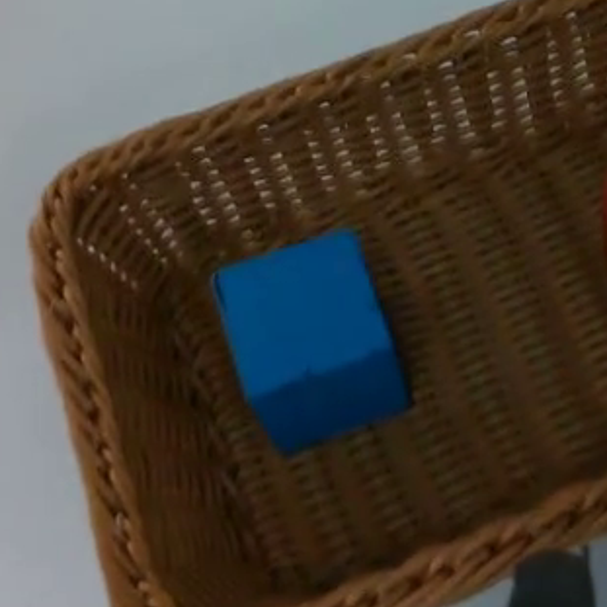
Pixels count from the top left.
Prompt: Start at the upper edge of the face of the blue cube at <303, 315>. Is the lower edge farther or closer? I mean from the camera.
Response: Closer.

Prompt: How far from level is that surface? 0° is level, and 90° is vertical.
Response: 1°.

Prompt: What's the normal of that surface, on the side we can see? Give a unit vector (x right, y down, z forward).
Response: x=-0.19, y=-0.45, z=-0.87

